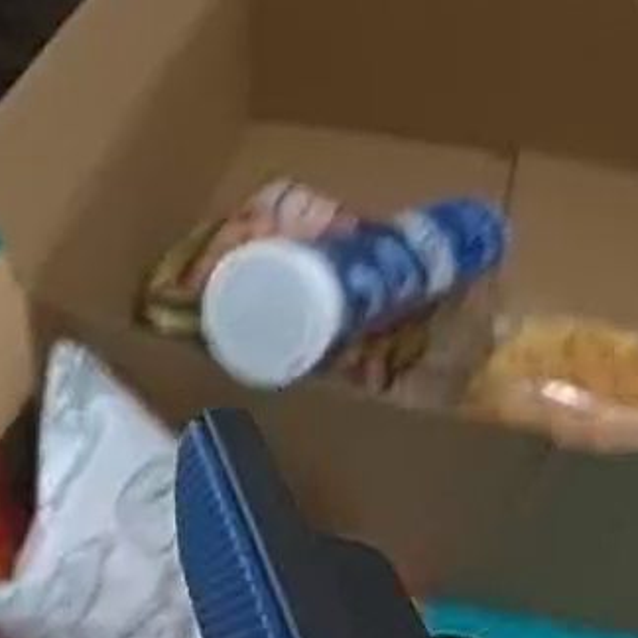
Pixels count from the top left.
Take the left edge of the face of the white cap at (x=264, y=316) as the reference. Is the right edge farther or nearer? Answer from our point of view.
nearer
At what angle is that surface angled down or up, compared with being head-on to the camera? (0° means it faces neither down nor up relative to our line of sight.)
9° down
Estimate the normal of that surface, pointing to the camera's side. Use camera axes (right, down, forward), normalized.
x=-0.38, y=0.15, z=-0.91
